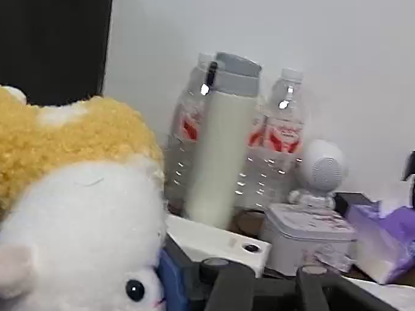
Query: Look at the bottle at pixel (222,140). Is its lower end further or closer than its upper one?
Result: further
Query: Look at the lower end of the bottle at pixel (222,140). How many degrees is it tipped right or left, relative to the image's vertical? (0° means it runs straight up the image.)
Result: 12° left
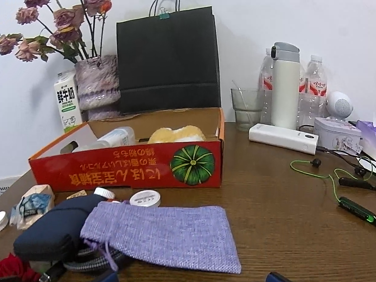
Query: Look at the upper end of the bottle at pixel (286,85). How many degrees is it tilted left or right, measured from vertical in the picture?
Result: 1° right
